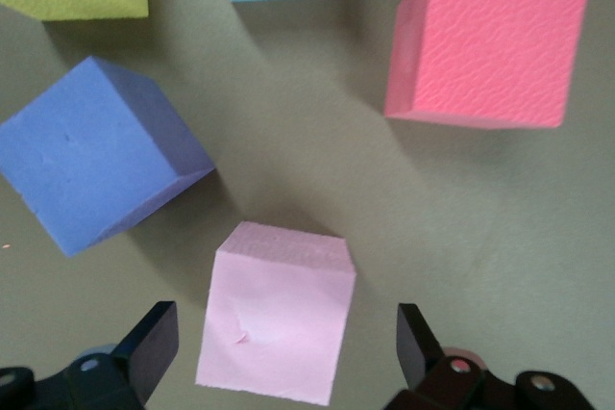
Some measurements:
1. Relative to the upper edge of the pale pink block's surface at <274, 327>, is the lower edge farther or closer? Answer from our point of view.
Farther
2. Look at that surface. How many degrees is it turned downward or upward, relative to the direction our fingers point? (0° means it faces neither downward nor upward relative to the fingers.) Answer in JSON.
{"direction": "down", "degrees": 1}
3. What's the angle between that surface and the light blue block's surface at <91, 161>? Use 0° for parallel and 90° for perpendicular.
1 deg
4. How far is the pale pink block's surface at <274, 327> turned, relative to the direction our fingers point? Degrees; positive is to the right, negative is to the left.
0
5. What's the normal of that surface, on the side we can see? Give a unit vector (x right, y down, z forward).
x=-0.02, y=0.17, z=-0.99
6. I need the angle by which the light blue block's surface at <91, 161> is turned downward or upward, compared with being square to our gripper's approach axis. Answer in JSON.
{"direction": "down", "degrees": 2}
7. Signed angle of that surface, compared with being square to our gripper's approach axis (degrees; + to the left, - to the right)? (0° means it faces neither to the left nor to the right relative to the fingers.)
0
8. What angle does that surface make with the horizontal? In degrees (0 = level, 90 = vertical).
1 deg
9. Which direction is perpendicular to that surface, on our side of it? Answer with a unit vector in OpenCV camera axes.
x=0.00, y=0.18, z=-0.98
